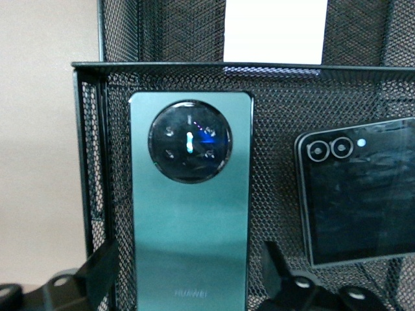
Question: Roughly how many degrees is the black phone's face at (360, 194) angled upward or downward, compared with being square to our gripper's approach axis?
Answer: down by 2°

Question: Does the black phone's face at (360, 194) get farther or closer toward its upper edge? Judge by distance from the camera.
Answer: closer

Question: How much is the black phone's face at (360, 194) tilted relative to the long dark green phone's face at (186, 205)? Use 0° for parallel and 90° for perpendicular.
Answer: 2°

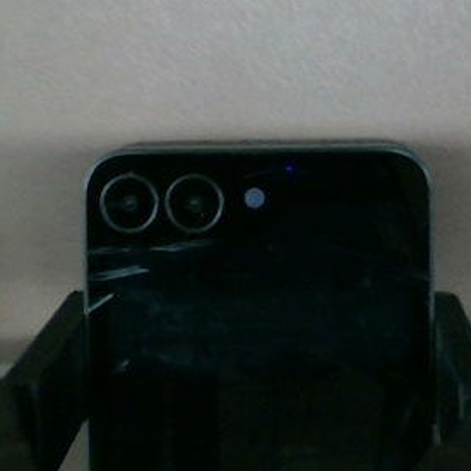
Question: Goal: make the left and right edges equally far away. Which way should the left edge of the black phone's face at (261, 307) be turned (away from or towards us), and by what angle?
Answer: turn it towards us by 3°

